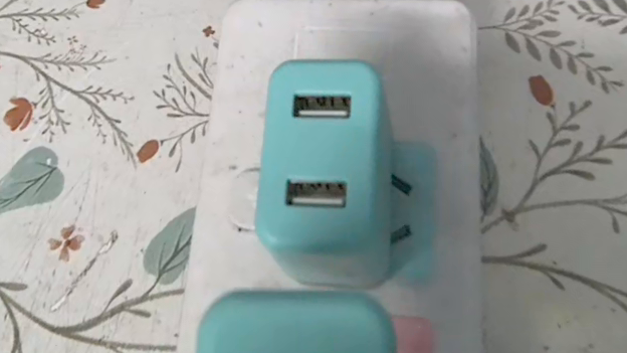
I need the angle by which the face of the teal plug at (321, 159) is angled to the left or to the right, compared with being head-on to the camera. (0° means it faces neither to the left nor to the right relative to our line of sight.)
to the left by 7 deg

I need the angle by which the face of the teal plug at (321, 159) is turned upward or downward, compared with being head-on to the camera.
upward by 15 deg

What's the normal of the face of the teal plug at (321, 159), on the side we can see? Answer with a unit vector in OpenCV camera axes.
(-0.13, -0.24, -0.96)

